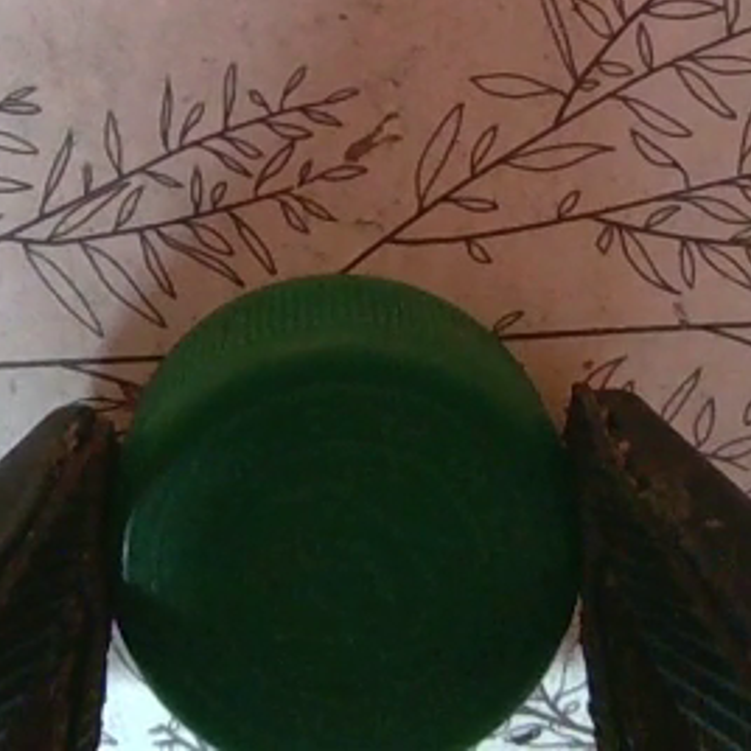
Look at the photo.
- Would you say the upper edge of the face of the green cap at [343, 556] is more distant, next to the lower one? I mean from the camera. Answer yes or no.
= No
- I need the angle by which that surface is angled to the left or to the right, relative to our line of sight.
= 1 degree to the right
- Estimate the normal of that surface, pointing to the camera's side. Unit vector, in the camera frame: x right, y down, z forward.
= (0.05, 0.30, -0.95)
